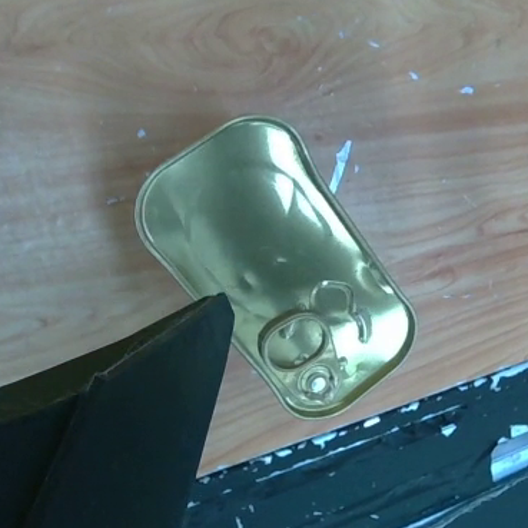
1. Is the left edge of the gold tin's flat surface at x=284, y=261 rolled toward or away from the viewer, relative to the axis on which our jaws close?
Toward the viewer
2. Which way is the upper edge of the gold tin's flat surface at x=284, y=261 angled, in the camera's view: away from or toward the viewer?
Toward the viewer
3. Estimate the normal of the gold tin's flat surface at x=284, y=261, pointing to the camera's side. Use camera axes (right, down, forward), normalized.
x=0.17, y=0.22, z=-0.96
